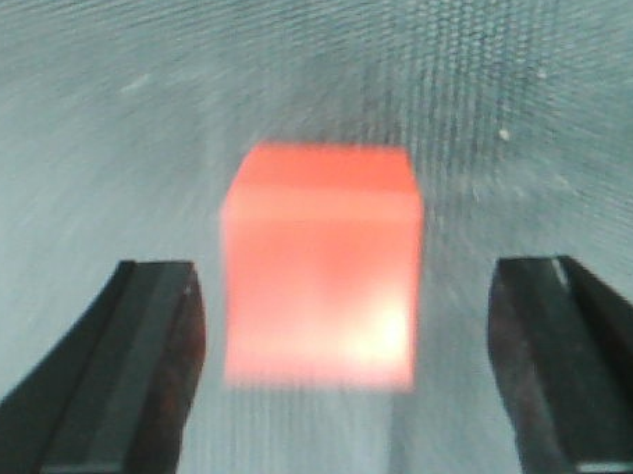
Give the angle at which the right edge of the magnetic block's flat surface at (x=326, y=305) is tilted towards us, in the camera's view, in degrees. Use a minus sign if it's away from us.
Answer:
3
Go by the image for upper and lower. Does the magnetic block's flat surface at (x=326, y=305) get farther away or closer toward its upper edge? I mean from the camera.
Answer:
closer
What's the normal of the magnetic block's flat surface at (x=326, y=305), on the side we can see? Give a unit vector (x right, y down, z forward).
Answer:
(-0.06, 0.38, -0.93)
